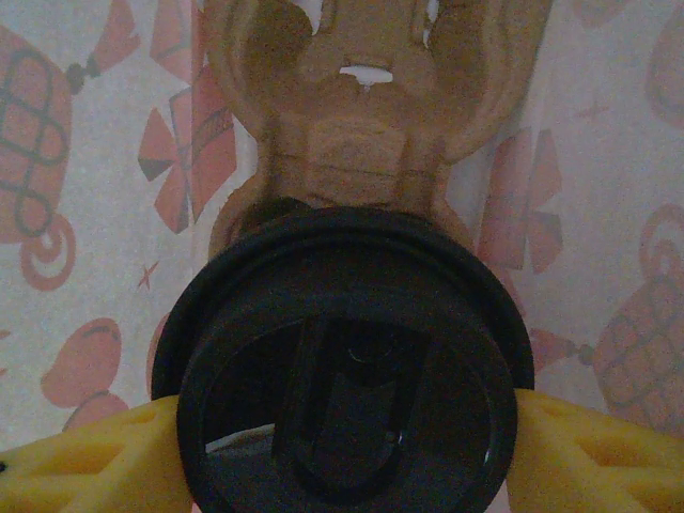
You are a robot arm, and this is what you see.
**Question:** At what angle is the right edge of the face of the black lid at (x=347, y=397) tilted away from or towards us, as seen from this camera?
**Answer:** 2 degrees away

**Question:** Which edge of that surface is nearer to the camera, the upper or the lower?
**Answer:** upper

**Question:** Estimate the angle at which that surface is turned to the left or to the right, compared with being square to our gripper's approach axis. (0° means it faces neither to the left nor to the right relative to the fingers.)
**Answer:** 1 degree right

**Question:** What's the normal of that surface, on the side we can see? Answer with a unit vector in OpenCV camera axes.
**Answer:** [0.01, 0.28, -0.96]

